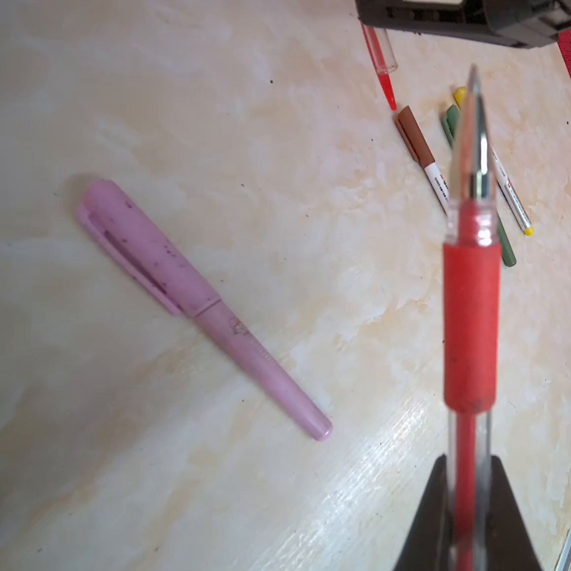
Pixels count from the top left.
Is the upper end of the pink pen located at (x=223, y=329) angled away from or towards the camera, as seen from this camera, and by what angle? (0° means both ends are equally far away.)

3 degrees towards

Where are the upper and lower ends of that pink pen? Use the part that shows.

(x=82, y=187) and (x=329, y=435)

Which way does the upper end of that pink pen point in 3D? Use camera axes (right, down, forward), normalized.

(-0.63, -0.77, -0.05)

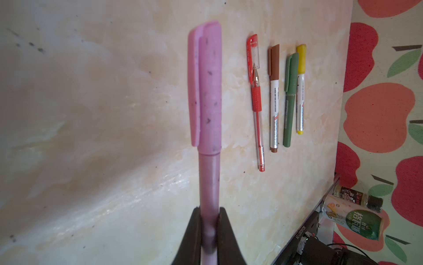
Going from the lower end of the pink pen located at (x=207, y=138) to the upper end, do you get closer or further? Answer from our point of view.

closer

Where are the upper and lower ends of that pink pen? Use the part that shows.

(x=201, y=21) and (x=212, y=264)

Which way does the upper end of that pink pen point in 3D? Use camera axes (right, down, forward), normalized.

(-0.04, -0.97, -0.25)

